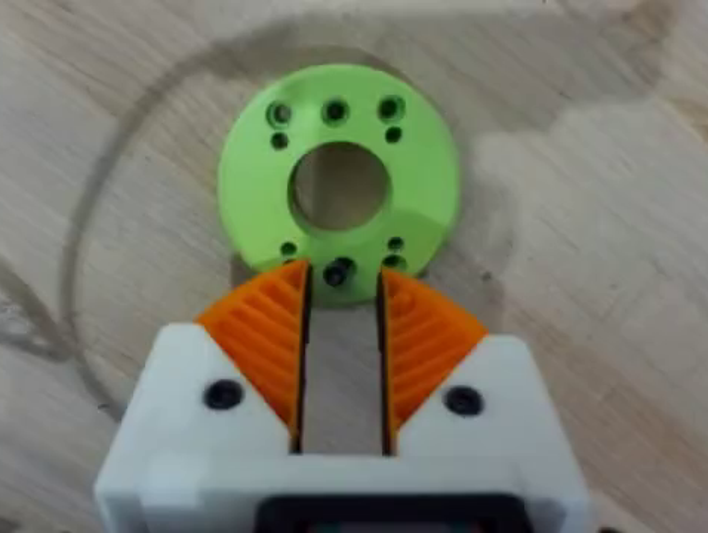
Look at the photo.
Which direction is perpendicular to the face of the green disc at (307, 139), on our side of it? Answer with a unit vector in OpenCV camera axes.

x=0.04, y=0.34, z=-0.94

